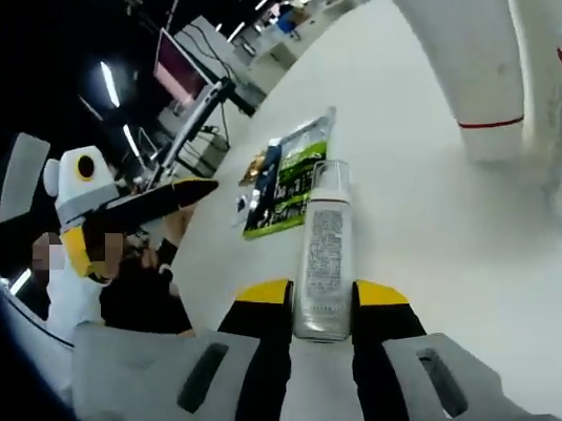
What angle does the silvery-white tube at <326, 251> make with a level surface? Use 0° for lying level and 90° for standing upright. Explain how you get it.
Ends: upper <330, 161>; lower <321, 340>
Axis, lower to upper (right, down, forward): [0.18, -0.78, 0.59]
Up: [-0.72, -0.46, -0.52]
Result: 5 deg.
